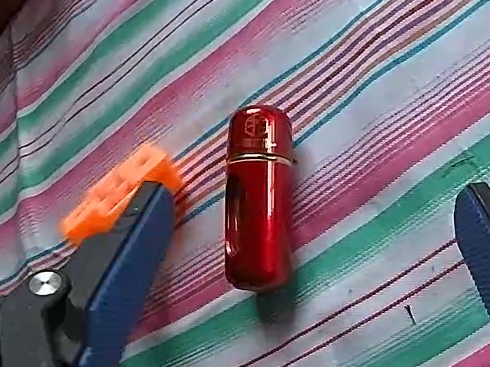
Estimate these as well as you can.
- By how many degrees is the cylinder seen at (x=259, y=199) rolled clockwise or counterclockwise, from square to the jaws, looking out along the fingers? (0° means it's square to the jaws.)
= CCW by 2 degrees
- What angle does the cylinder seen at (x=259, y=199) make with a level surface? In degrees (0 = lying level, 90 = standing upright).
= 1 degree
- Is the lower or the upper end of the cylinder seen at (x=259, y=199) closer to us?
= Lower
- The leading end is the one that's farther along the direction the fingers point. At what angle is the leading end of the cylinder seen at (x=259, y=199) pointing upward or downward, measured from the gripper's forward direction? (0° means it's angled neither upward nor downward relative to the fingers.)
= Up by 47 degrees
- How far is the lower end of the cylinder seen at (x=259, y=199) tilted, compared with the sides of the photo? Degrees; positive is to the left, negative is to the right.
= 0
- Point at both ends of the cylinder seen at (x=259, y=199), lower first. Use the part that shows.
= (x=259, y=292) and (x=260, y=104)
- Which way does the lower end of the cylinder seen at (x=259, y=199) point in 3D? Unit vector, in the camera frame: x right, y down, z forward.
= x=-0.02, y=0.97, z=-0.23
